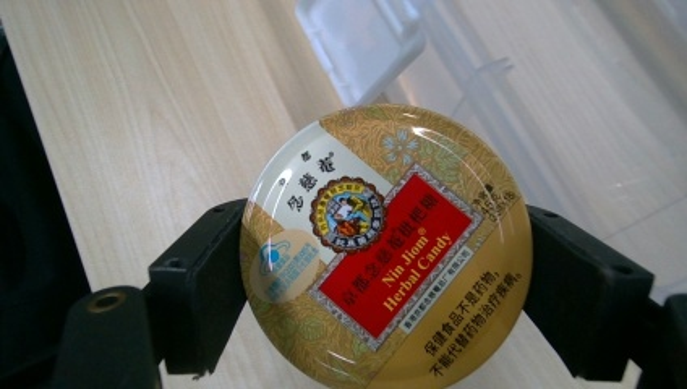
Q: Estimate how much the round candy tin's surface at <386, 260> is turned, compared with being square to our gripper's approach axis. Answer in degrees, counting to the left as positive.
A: 2
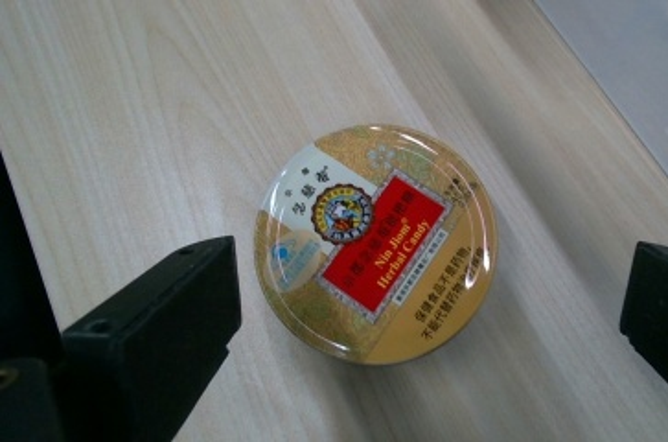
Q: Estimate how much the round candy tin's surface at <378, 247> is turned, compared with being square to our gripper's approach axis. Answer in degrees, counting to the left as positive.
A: 2
